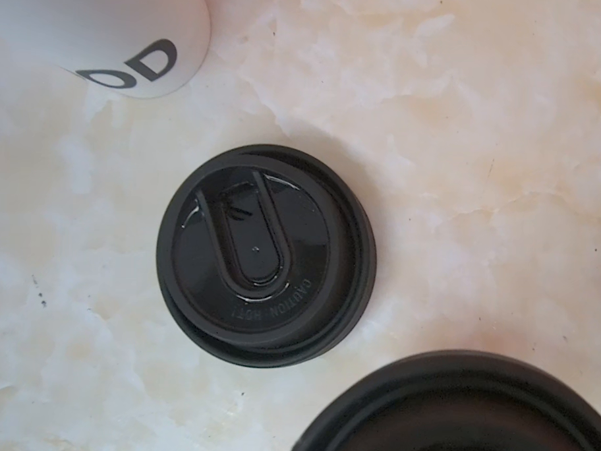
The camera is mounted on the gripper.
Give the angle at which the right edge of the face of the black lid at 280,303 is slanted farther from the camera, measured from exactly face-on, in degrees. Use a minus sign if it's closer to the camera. -21
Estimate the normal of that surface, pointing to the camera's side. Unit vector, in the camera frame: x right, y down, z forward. x=-0.31, y=-0.21, z=-0.93
